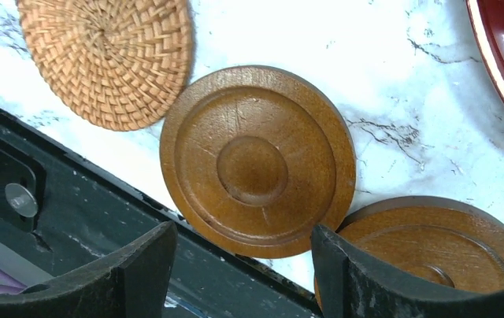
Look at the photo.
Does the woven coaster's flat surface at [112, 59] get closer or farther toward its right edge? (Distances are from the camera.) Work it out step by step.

Normal (right, down, forward): x=-0.29, y=0.32, z=-0.90
Result: Closer.

